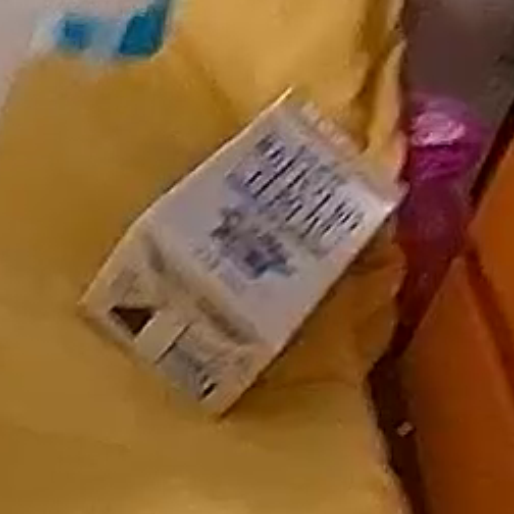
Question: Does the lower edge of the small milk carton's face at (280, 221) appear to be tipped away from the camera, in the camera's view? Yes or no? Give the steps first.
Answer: Normal (right, down, forward): [0.51, -0.65, -0.56]
Result: No

